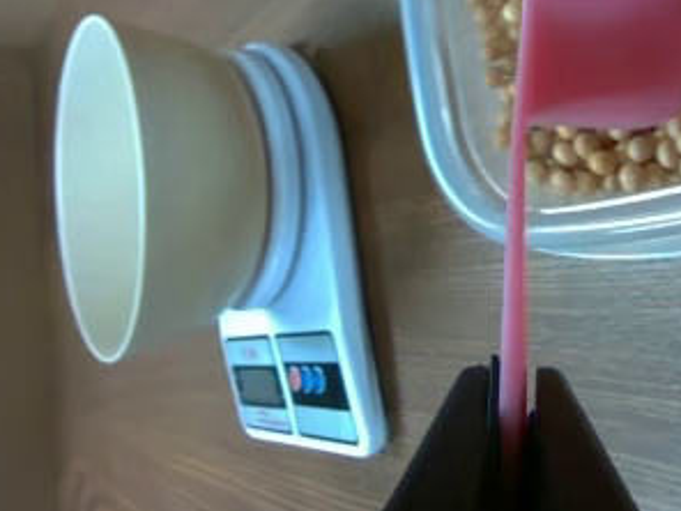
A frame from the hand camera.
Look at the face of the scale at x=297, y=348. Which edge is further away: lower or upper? lower
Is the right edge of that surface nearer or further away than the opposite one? nearer
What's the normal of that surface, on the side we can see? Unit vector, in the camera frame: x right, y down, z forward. [-0.85, 0.21, -0.48]
